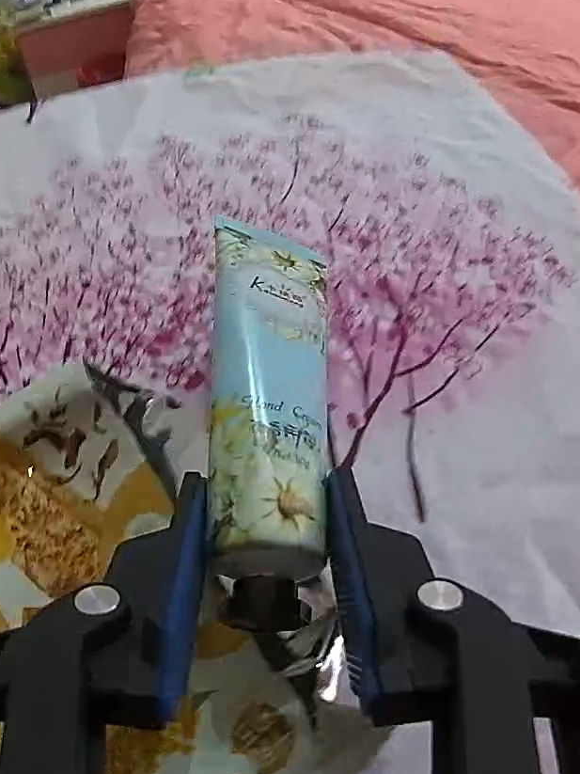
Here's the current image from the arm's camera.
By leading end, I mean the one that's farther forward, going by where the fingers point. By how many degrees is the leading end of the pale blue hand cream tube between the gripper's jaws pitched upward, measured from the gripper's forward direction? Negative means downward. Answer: 36
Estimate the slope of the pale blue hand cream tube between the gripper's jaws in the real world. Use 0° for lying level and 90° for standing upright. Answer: 3 degrees
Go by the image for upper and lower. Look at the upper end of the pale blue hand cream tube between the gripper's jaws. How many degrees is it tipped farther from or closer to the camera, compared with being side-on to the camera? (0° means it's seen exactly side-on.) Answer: Farther from the camera by 38 degrees
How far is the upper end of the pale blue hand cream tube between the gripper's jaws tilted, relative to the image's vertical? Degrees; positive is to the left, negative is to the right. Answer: -1
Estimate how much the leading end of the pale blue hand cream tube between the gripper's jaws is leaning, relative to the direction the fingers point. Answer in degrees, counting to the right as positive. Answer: 1
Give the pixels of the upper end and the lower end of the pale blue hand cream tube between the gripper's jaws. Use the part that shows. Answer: column 274, row 217 and column 266, row 581
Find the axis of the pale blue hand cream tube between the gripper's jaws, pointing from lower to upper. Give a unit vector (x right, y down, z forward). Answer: [0.00, -0.82, 0.57]
